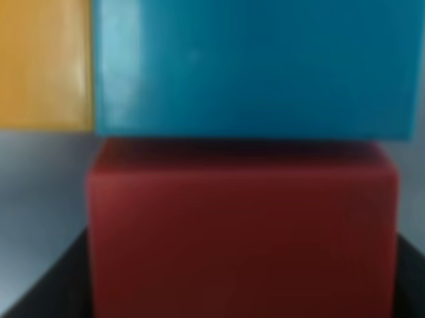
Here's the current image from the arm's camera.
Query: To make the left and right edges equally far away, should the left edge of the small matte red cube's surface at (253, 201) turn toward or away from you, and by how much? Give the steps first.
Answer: Normal (right, down, forward): [0.04, 0.15, -0.99]
Result: Turn it away from me by 6 degrees
